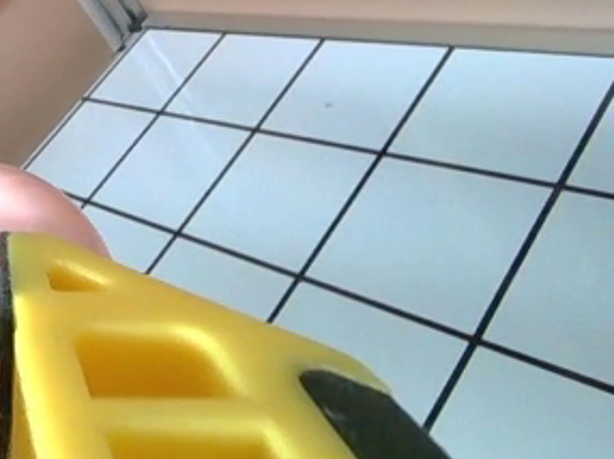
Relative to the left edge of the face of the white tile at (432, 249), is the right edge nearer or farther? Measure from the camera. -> Nearer
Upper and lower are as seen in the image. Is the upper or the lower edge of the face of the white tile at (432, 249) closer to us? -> Lower
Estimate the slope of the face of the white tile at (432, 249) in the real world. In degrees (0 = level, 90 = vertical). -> 0°
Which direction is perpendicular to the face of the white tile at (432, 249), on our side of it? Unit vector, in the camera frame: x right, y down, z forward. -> [-0.37, -0.63, -0.68]
